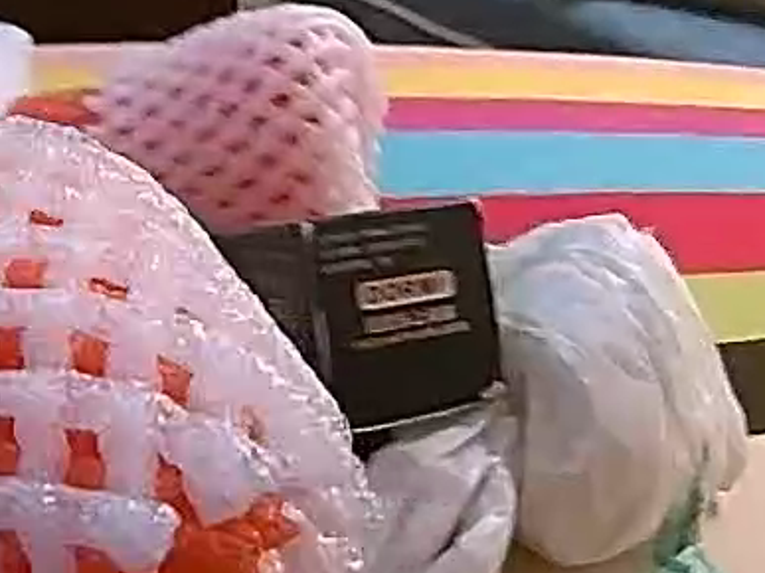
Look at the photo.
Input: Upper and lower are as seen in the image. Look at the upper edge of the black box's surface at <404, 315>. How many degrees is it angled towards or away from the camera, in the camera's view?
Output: 1° away from the camera
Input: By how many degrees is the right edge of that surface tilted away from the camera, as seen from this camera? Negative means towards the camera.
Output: 27
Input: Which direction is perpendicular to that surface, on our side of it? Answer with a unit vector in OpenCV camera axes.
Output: x=0.43, y=-0.04, z=-0.90
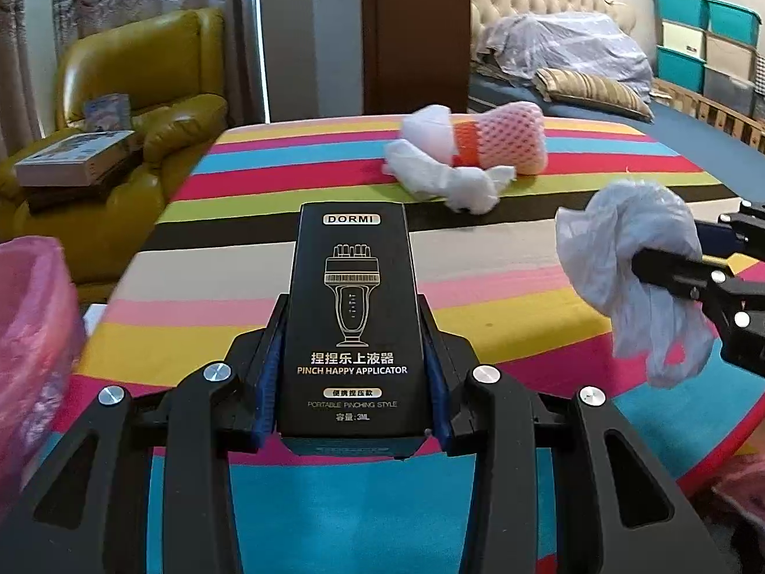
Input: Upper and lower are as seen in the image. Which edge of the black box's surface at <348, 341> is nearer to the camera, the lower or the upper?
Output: the lower edge
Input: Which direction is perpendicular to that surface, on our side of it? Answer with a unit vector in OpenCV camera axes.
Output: x=0.07, y=-0.55, z=-0.83
